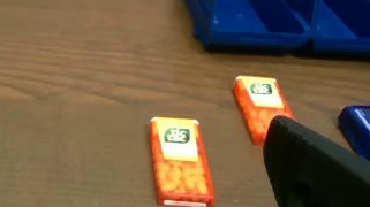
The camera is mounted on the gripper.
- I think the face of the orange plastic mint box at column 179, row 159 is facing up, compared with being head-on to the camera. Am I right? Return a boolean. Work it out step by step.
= Normal (right, down, forward): (0.19, -0.66, -0.73)
Result: true
